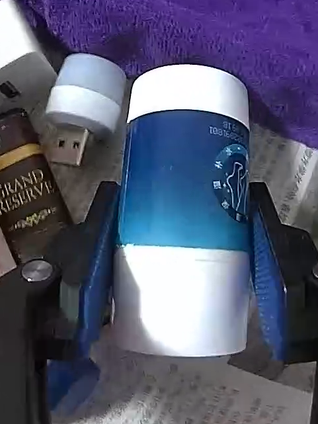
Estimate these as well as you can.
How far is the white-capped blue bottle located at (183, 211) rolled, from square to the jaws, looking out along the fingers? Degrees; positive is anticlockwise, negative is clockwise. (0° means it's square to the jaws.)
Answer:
-4
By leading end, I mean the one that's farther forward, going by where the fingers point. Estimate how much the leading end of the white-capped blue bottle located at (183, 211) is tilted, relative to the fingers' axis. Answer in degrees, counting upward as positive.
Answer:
49
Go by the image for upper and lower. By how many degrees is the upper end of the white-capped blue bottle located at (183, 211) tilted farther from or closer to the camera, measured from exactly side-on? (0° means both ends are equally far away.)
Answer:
Farther by 11°.
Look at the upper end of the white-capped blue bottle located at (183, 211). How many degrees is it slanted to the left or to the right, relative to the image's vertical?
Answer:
Right by 3°.
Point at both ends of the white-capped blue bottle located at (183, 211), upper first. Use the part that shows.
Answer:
(190, 64) and (175, 356)
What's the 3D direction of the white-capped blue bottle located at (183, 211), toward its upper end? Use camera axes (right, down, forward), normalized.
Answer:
[0.07, -0.98, 0.16]
